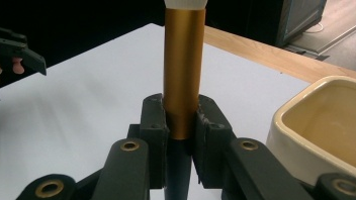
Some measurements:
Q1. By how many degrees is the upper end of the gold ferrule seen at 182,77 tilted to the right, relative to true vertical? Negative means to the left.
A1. 11

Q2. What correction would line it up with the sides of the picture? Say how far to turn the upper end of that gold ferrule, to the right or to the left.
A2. Turn it 3° left

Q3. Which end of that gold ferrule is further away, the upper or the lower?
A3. Lower

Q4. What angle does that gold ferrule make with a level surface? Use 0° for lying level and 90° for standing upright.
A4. 67°

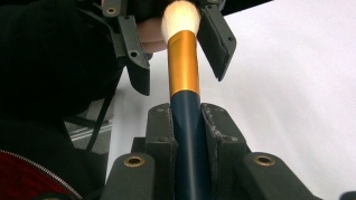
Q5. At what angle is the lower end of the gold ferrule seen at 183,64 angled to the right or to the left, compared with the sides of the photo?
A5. 4° right

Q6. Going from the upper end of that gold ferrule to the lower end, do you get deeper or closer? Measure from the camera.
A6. Closer

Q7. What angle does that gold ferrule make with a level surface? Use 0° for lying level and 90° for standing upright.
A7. 28°

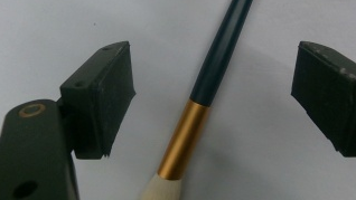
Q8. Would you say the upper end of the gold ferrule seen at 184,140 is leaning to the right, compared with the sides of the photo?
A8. Yes

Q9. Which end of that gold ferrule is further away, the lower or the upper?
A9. Lower

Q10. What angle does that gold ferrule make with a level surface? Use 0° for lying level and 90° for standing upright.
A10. 2°

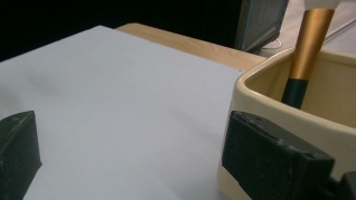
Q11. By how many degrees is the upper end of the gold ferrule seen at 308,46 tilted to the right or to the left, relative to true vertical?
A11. 1° left

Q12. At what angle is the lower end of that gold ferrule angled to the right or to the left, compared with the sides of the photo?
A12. 20° left

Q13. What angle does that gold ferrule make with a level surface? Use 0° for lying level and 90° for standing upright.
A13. 56°

